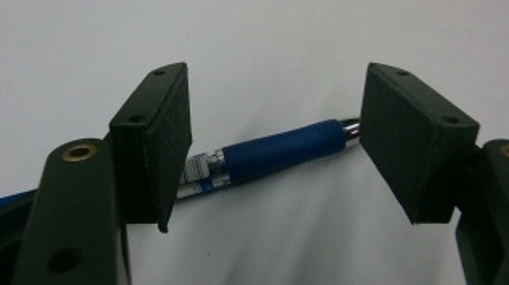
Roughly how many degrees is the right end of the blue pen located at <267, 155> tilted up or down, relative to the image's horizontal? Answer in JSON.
{"direction": "up", "degrees": 16}
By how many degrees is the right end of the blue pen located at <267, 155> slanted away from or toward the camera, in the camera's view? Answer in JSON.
{"direction": "away", "degrees": 6}
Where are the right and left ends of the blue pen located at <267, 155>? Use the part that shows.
<361, 128> and <174, 182>
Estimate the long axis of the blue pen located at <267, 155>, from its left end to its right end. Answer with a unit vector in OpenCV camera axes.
x=0.96, y=-0.27, z=0.08
